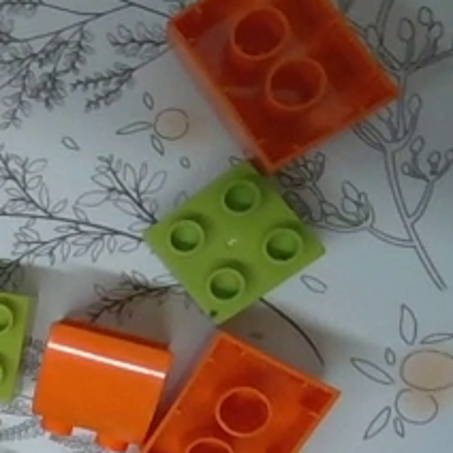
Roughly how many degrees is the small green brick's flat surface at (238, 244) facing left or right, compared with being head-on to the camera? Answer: right by 5 degrees
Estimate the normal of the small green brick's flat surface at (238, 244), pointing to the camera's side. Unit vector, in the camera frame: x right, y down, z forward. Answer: (0.07, -0.08, -0.99)
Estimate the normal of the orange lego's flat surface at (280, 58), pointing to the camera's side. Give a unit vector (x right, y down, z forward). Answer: (0.00, 0.01, -1.00)
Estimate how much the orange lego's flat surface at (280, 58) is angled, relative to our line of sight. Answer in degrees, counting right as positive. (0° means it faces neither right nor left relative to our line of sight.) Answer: 2
